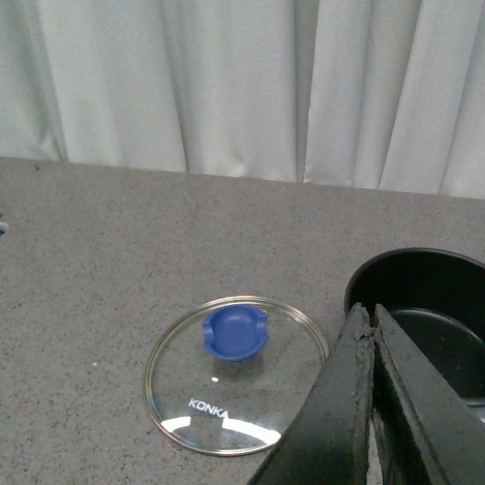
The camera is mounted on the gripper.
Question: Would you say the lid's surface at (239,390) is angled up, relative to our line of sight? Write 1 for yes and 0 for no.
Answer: 1

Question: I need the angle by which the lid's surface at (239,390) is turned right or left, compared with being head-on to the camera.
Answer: 5 deg left

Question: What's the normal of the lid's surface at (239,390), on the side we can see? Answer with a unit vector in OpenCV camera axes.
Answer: x=-0.05, y=-0.81, z=-0.59

